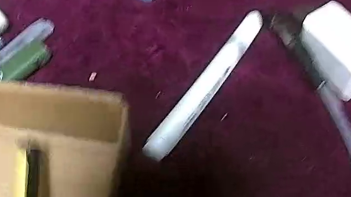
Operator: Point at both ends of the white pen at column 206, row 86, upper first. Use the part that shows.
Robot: column 260, row 12 and column 148, row 158
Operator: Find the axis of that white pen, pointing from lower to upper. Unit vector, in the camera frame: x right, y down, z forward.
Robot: [0.57, -0.66, 0.49]
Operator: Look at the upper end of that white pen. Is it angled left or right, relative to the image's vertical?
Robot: right
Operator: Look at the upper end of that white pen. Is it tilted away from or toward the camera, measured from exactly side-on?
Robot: away from the camera
